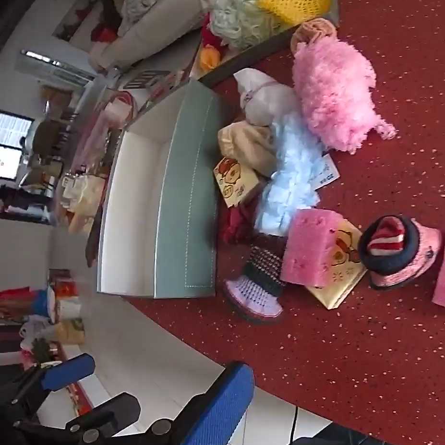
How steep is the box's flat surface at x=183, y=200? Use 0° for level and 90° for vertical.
89°
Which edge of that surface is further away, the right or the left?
the right edge
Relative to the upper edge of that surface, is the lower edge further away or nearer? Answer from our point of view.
nearer
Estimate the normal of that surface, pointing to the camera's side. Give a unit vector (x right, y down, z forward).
[0.70, -0.10, -0.70]
